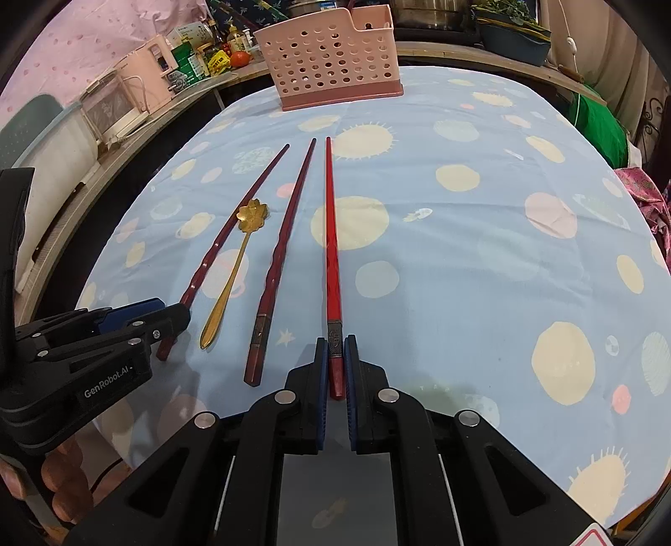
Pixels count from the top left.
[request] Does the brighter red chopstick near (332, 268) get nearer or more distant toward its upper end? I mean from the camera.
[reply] more distant
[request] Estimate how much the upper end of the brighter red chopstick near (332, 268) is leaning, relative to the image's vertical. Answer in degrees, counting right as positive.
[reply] -2
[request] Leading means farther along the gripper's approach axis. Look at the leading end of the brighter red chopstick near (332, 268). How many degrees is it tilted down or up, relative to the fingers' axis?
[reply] 42 deg up
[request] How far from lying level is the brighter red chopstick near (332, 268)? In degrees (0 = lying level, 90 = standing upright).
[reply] 1 deg
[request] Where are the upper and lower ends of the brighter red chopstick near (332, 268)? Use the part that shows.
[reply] (328, 137) and (337, 399)
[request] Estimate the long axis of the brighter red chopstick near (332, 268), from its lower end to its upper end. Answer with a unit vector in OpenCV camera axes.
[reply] (-0.03, -0.81, 0.58)
